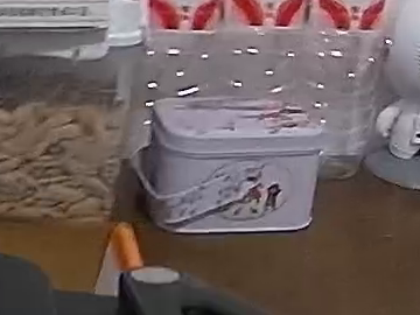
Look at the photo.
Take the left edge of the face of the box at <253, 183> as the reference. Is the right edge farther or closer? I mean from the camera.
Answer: farther
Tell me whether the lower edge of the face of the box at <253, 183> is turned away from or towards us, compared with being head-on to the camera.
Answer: away
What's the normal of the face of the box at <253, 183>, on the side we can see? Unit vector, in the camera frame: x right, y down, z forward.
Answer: (0.30, 0.31, -0.90)
